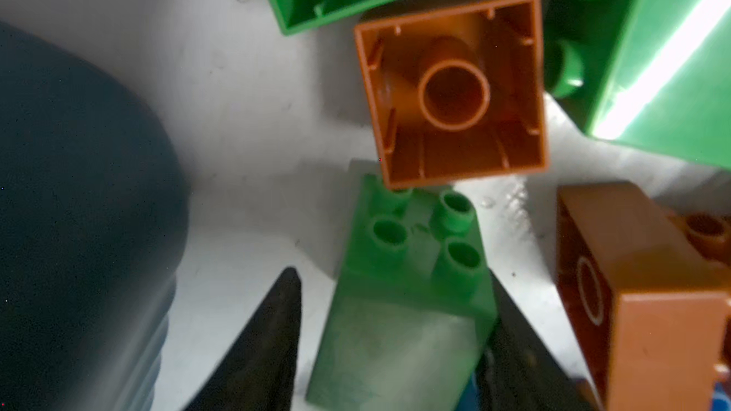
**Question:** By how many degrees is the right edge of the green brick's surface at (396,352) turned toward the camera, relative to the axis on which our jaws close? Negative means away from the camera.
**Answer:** 6

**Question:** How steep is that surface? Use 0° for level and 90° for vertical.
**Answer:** 0°

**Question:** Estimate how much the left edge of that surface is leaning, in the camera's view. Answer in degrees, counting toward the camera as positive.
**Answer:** -7

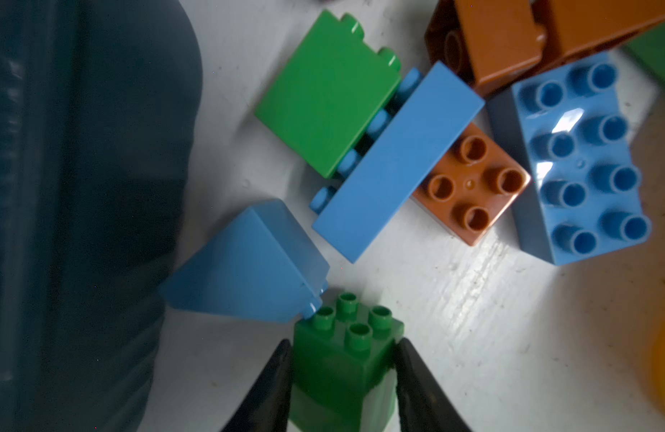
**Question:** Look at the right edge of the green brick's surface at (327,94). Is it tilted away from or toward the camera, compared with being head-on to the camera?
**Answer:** toward the camera

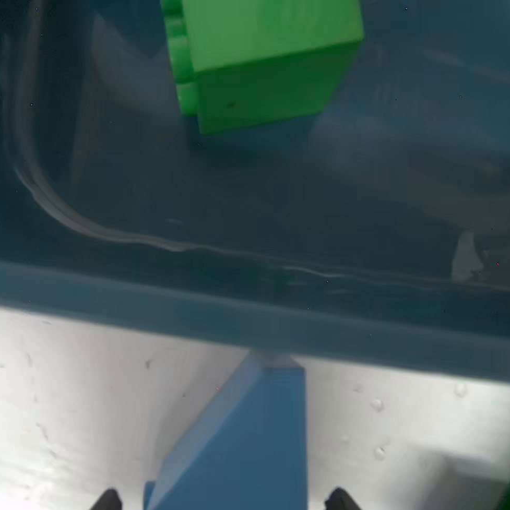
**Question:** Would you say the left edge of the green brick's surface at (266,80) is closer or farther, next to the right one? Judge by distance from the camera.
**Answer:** closer

